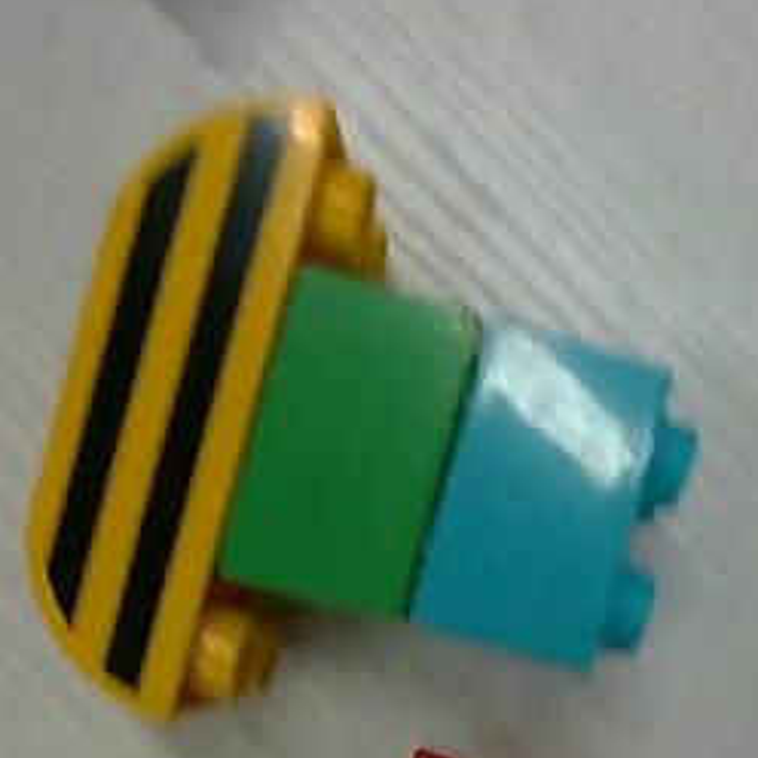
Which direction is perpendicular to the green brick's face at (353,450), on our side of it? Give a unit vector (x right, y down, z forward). x=-0.07, y=-0.21, z=-0.97
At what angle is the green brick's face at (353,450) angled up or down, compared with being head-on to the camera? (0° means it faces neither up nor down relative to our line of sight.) up by 9 degrees
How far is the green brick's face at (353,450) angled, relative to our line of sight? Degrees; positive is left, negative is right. 6
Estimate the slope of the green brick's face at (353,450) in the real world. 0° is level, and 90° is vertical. 0 degrees
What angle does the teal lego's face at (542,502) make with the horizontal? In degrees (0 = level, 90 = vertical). 1 degree
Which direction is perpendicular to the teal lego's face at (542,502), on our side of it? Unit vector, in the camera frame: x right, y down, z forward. x=-0.06, y=-0.21, z=-0.98
